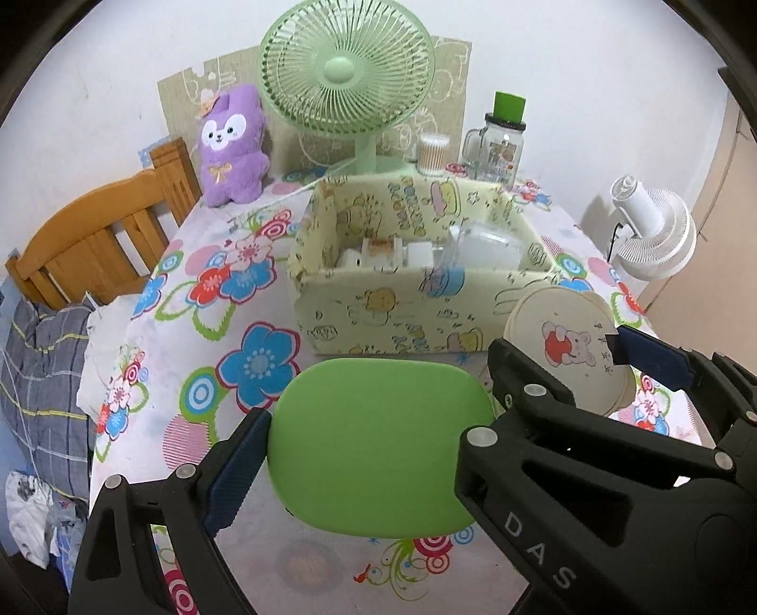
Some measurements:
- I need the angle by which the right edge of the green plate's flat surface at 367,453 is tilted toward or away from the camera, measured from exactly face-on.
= Toward by 2°.
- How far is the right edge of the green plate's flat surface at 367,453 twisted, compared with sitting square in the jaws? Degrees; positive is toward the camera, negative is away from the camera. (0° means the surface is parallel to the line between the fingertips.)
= 0
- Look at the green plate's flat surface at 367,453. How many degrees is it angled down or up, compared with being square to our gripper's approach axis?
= Up by 43°.
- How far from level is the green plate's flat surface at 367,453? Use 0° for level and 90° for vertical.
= 9°.
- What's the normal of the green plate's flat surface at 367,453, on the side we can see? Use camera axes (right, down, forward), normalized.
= (0.00, -0.53, -0.85)
